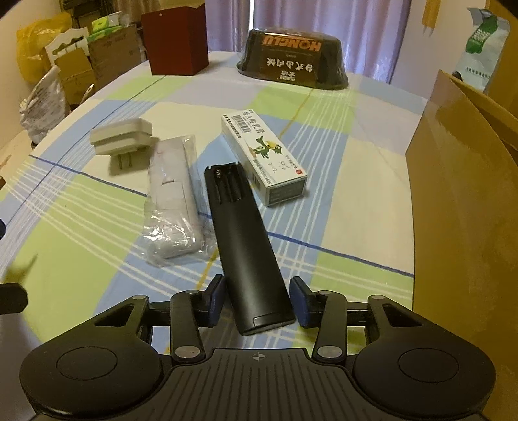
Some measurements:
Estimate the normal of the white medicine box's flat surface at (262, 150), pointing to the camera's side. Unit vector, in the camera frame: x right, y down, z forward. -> (-0.01, -0.60, -0.80)
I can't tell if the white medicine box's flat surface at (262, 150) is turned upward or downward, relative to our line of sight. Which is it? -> Upward.
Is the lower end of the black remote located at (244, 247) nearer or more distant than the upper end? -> Nearer.
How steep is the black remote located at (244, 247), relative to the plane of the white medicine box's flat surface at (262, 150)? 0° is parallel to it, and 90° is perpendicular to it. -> 1°.
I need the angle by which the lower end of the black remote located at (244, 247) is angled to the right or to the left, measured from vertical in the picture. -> To the right by 17°.
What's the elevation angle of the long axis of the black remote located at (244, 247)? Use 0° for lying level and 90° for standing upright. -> 1°.
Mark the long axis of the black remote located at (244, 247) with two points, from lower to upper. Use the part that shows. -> (271, 330) and (219, 163)
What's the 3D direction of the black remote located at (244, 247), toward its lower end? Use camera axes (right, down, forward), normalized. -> (0.29, 0.77, -0.56)
